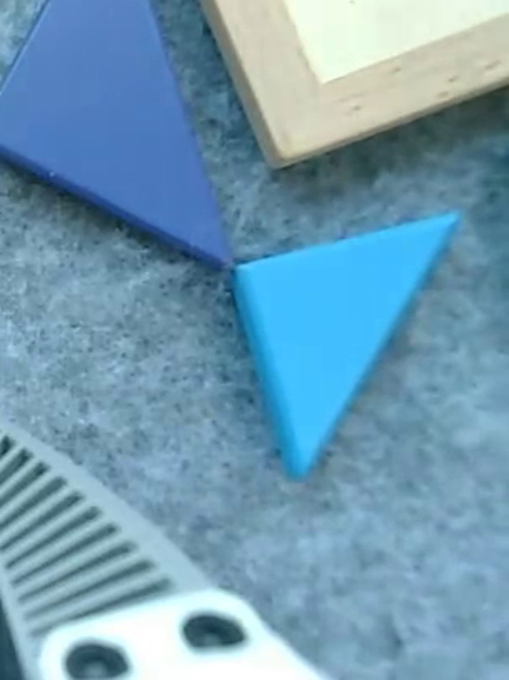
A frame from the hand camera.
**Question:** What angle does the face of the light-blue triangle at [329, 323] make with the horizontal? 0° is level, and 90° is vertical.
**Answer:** 1°

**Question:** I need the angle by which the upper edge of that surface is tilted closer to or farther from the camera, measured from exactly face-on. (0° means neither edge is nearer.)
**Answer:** 3° farther

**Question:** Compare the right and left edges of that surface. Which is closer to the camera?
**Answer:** Left

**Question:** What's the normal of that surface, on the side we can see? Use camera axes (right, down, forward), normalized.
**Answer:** x=0.19, y=-0.02, z=-0.98

